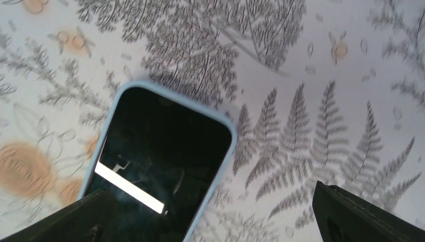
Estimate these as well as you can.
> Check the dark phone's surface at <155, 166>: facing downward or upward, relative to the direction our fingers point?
Up.
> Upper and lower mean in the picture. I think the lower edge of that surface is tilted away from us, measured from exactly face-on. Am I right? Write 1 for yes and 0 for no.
1
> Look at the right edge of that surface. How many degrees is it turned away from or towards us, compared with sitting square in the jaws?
Away by 2 degrees.
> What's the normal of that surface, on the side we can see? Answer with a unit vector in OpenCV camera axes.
x=-0.01, y=0.23, z=-0.97
